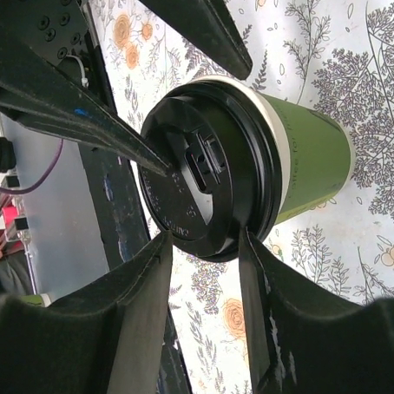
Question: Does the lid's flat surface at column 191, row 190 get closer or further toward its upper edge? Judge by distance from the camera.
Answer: Closer

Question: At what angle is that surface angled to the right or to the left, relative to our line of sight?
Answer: 51° to the left

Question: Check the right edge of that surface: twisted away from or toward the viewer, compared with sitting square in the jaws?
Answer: Toward the viewer

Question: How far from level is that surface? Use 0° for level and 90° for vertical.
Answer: 7°

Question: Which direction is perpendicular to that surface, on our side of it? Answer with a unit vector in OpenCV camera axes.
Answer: (-0.75, 0.23, -0.63)

